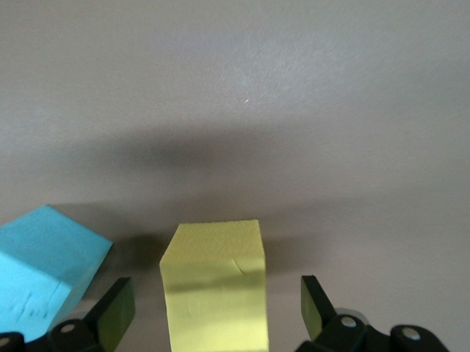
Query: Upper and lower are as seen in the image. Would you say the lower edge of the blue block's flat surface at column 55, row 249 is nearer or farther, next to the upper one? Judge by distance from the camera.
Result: nearer
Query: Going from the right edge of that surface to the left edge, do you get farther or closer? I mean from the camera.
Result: closer
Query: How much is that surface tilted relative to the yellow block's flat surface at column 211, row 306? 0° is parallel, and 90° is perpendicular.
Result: 87 degrees
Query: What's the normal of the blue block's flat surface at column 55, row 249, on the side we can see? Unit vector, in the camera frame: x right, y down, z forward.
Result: [0.51, -0.83, -0.23]
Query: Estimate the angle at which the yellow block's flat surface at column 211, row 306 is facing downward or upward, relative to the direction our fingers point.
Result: 5 degrees downward
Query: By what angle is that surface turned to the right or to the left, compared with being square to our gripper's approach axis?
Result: 1 degree to the left
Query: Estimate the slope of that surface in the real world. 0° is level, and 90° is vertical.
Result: 1 degree
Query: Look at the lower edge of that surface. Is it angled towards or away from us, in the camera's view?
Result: away from us
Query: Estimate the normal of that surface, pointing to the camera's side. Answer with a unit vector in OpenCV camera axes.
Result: [-0.01, 0.21, -0.98]
